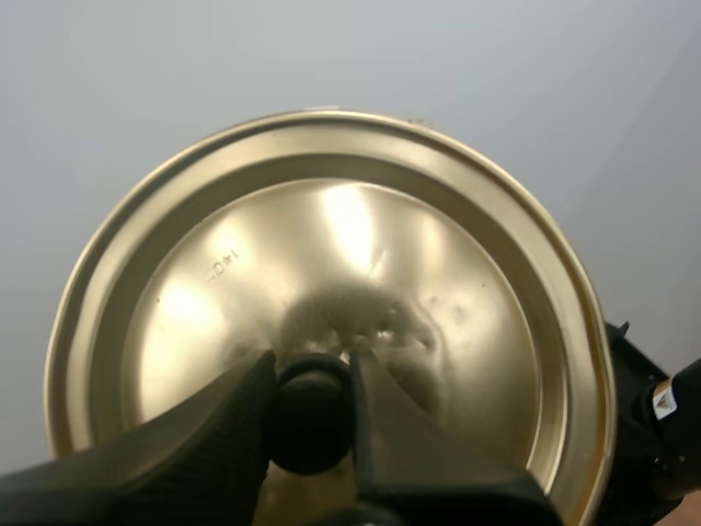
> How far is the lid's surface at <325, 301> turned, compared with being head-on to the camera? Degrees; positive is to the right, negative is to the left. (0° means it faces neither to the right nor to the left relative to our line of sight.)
-6
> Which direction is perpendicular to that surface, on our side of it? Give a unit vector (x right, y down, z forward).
(-0.05, 0.02, -1.00)
